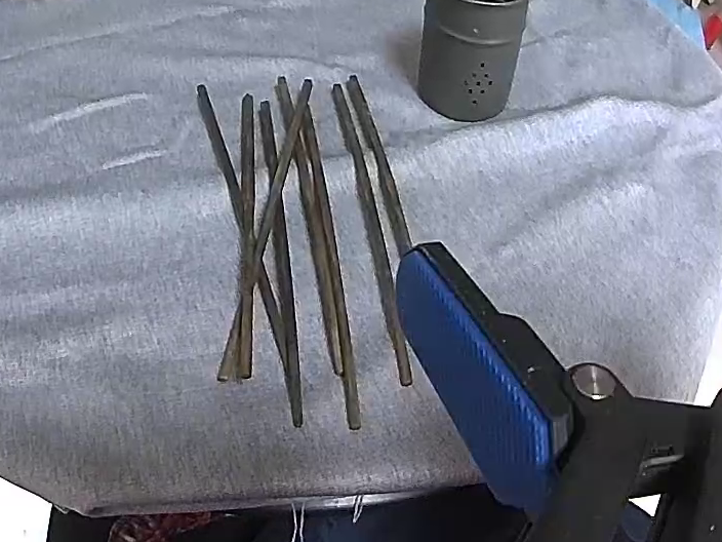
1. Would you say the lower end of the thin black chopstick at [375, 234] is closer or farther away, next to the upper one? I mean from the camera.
Closer.
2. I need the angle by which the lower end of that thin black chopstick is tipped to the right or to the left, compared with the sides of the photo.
12 deg to the right.
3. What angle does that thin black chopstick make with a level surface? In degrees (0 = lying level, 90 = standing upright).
3 deg.
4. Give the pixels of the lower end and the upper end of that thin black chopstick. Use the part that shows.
[403, 386] and [337, 84]
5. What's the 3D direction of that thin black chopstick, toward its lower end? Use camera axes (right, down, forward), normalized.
(0.17, 0.81, -0.56)
